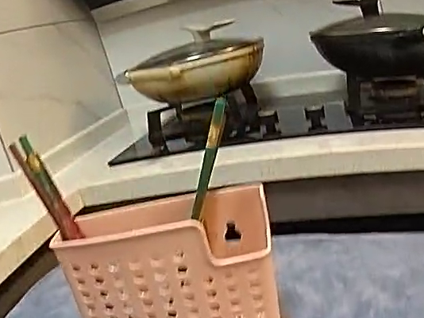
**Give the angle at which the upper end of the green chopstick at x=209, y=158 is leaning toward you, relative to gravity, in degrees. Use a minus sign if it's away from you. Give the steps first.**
Ends: upper x=223, y=97; lower x=194, y=220
Axis, lower to upper (right, down, forward): [0.23, -0.95, -0.21]
Up: [-0.21, -0.94, -0.27]
Result: -2

